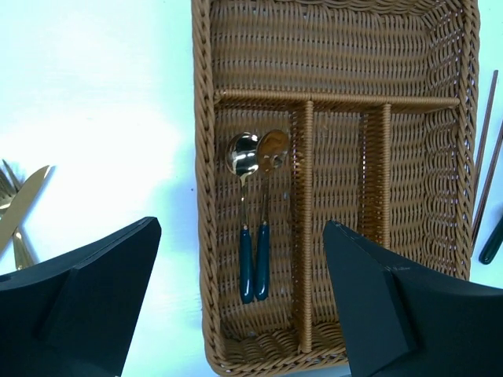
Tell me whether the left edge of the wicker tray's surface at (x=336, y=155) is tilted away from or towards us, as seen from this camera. towards
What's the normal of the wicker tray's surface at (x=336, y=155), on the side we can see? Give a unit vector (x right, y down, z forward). [0.20, 0.07, -0.98]
